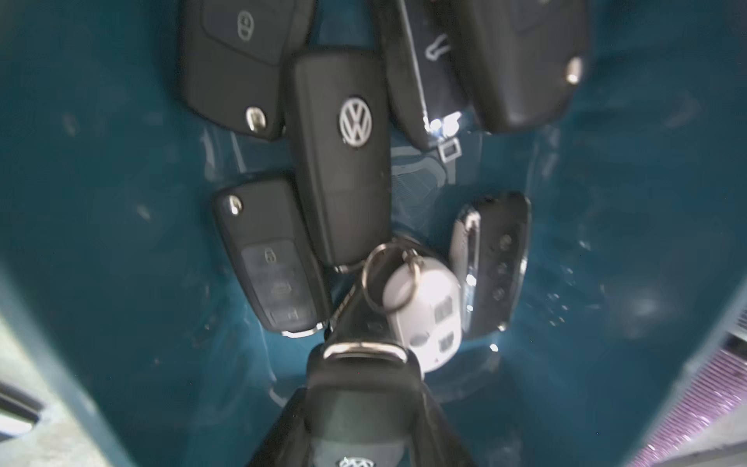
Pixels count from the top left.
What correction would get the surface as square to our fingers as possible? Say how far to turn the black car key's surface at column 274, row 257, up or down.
Turn it 4° down.
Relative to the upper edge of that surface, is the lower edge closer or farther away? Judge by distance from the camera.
Farther away.
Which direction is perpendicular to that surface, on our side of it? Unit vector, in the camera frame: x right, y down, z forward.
[0.12, 0.35, -0.93]
